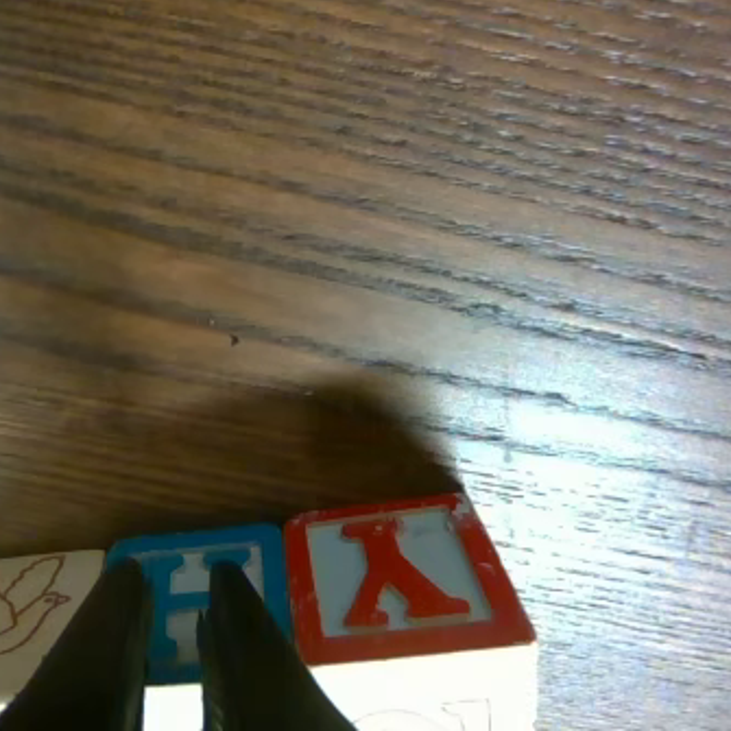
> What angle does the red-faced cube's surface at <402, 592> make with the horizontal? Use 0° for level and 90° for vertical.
88 degrees.
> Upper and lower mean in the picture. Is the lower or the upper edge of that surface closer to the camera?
Lower.
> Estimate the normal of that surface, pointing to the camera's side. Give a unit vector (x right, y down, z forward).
x=-0.02, y=-0.84, z=-0.54
